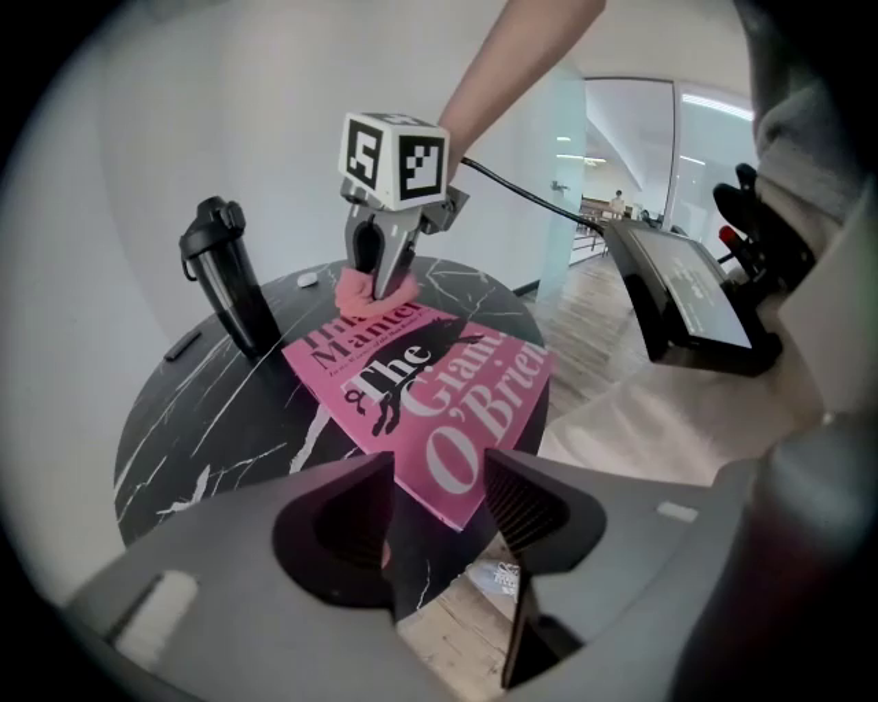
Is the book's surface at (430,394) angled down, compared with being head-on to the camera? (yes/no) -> No
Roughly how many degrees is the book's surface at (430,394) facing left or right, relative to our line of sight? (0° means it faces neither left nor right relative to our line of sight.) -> Left by 6 deg
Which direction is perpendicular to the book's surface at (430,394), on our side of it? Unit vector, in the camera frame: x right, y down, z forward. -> x=-0.05, y=-0.77, z=-0.64
